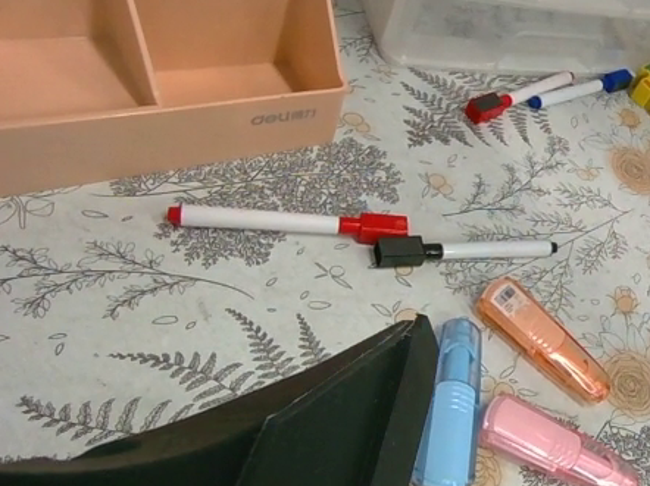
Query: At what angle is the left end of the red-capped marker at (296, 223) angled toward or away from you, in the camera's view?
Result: 3 degrees toward
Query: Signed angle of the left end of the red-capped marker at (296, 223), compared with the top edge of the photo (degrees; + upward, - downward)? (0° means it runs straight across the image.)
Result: 4
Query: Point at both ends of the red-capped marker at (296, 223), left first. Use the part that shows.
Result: (166, 213) and (408, 231)
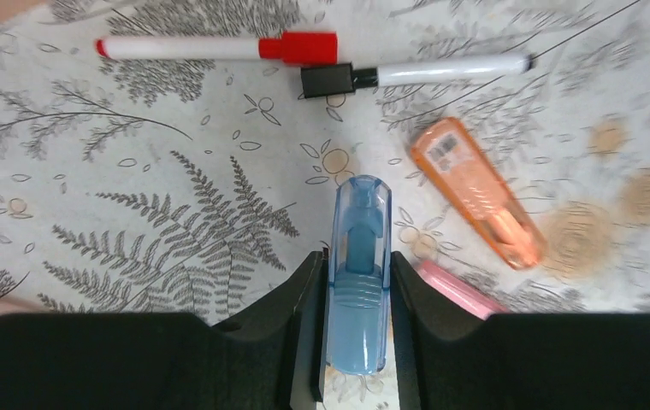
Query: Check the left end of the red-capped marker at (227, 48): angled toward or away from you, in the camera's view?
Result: Away
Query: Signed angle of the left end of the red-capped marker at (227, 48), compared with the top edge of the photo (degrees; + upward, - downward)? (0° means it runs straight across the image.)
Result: 0
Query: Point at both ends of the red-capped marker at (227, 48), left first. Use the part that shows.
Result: (96, 48) and (336, 49)
